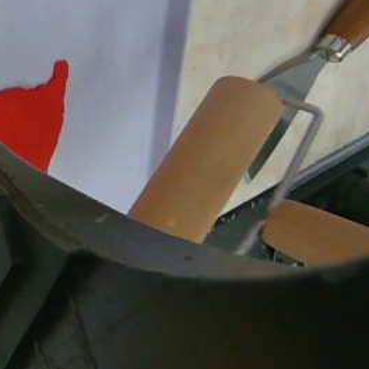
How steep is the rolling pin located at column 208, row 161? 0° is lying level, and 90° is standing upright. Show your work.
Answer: Ends: upper column 260, row 83; lower column 159, row 236
Axis, lower to upper (right, down, forward): [0.49, -0.80, 0.35]
Up: [0.81, 0.39, -0.43]
Result: 4°
